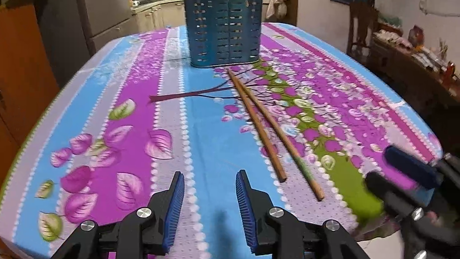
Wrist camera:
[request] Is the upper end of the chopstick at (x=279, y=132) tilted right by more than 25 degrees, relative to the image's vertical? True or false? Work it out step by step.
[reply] Ends: upper (x=228, y=68); lower (x=323, y=198)
Result: False.
